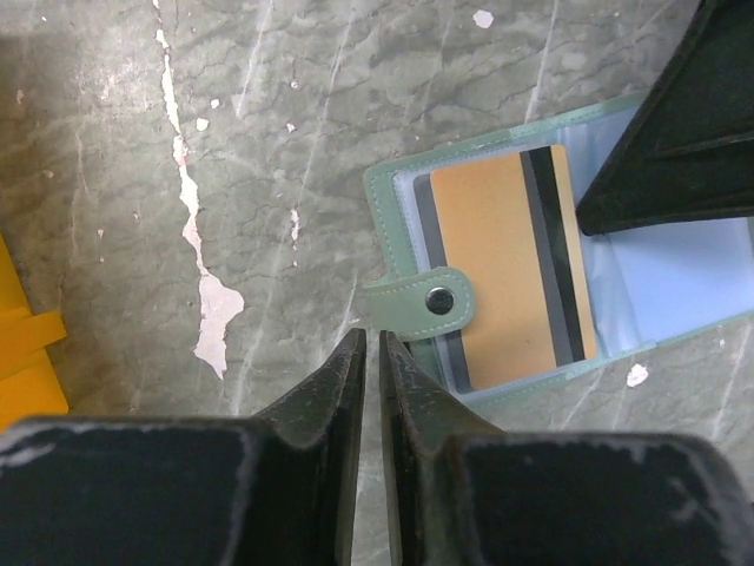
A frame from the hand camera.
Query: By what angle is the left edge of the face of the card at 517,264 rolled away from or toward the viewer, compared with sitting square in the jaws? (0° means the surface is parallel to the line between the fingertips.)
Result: 8° toward
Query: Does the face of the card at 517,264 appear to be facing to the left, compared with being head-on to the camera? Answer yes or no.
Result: no
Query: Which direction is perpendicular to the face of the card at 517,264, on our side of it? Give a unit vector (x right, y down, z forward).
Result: (0.12, 0.11, -0.99)
